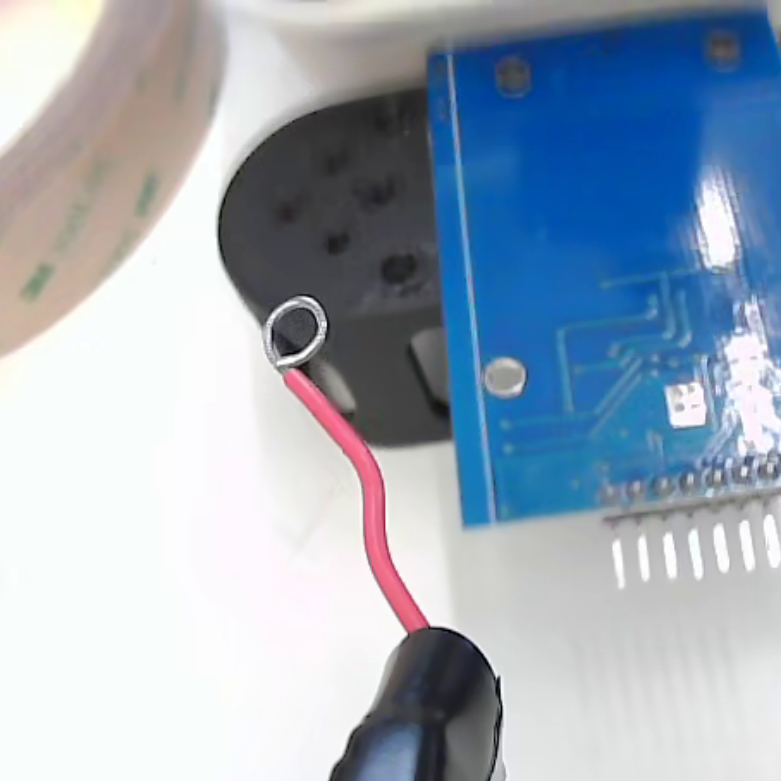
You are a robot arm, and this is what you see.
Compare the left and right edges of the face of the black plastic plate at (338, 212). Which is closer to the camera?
right

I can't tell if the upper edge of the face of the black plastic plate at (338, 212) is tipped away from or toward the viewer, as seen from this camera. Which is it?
away

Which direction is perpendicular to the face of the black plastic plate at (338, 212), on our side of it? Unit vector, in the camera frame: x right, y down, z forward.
(-0.26, -0.44, -0.86)

